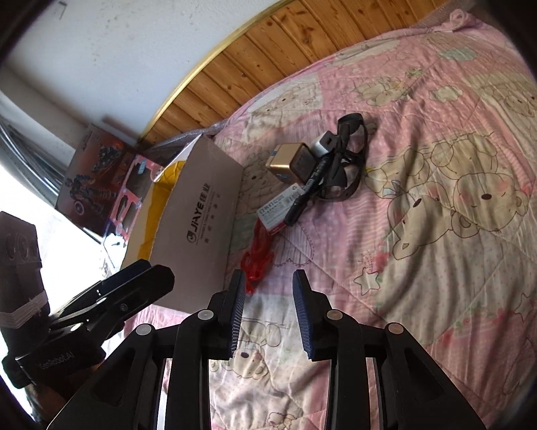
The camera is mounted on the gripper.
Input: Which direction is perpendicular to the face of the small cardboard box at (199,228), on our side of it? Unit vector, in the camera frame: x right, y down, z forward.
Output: [0.79, -0.29, -0.55]
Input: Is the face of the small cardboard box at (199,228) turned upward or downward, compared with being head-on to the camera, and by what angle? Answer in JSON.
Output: {"direction": "up", "degrees": 17}
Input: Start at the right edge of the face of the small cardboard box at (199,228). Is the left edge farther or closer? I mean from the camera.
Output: closer
